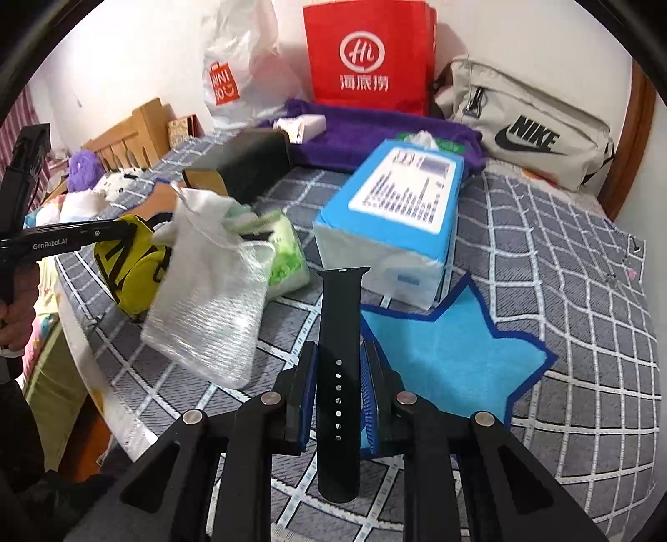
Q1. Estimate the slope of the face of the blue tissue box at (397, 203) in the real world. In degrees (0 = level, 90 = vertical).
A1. 4 degrees

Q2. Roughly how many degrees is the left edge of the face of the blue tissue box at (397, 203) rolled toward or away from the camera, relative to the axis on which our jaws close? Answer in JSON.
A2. {"direction": "away", "degrees": 4}

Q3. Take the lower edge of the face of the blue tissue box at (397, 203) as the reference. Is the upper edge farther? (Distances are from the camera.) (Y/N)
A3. Y

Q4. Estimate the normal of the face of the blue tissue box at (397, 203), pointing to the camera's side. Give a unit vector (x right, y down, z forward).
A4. x=-0.09, y=-0.61, z=-0.78

